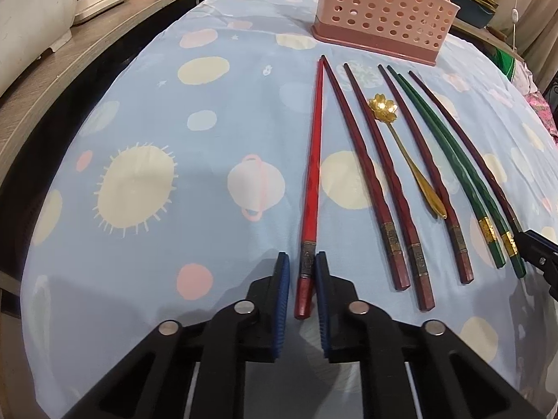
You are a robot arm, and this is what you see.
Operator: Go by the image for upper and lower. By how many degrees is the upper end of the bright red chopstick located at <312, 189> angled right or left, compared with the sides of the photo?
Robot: 4 deg right.
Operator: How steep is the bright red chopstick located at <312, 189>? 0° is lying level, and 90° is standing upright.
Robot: 1 deg.
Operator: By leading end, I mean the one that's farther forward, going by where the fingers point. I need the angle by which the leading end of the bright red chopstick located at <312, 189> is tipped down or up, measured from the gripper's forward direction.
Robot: 42 deg up.
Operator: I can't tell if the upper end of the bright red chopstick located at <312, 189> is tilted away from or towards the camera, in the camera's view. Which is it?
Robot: Away from the camera.
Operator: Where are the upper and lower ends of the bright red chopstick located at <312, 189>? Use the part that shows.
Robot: <320, 59> and <302, 319>
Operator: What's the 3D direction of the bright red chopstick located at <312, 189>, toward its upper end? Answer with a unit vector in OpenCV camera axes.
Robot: [0.13, -0.87, 0.48]
